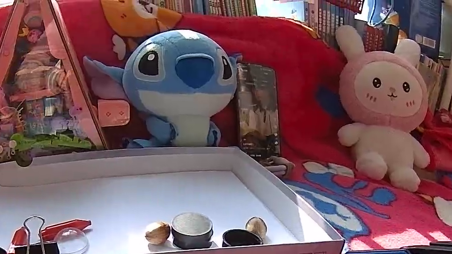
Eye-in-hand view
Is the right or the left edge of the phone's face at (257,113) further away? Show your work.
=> Normal (right, down, forward): (0.43, -0.15, -0.89)
Result: right
